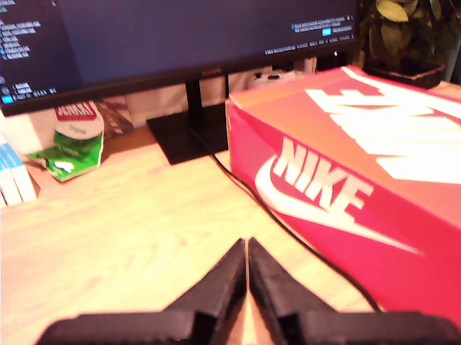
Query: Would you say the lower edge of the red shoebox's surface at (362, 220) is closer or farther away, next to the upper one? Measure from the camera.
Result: farther away
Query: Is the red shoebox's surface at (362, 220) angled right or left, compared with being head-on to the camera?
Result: left
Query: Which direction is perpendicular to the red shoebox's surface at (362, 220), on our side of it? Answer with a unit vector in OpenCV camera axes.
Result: [-0.87, 0.27, -0.40]
